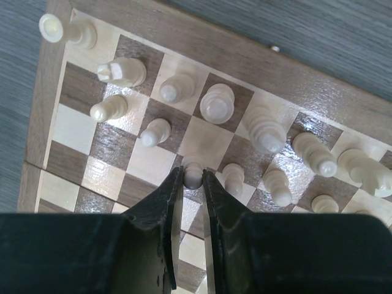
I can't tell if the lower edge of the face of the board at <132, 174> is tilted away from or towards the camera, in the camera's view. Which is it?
Away from the camera
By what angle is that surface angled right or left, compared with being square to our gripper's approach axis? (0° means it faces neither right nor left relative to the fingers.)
9 degrees left
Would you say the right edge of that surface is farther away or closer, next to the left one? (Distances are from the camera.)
Closer
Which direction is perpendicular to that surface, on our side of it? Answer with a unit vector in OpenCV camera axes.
(-0.14, 0.31, -0.94)
